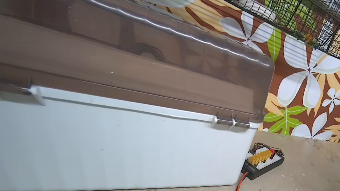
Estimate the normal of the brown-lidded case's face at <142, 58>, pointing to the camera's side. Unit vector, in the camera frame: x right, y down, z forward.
[0.01, 0.23, -0.97]

